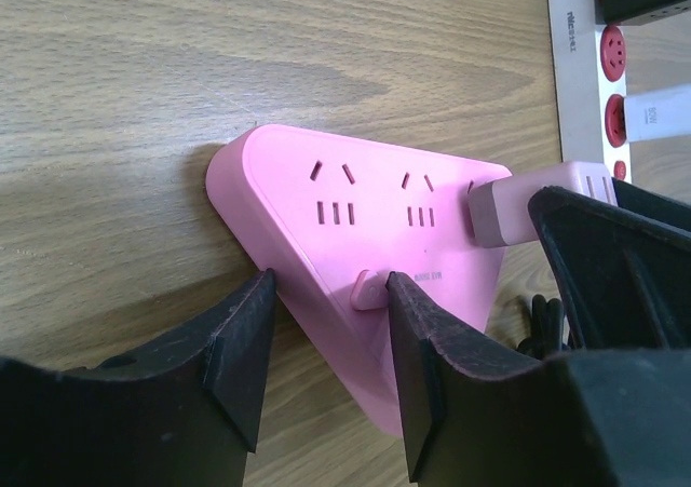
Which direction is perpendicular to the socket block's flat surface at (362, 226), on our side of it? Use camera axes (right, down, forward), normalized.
x=0.60, y=-0.10, z=-0.79
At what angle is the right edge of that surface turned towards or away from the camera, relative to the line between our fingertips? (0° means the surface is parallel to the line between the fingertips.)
38° away
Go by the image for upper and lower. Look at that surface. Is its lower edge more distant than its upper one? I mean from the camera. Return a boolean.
False
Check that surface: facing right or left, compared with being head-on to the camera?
Right
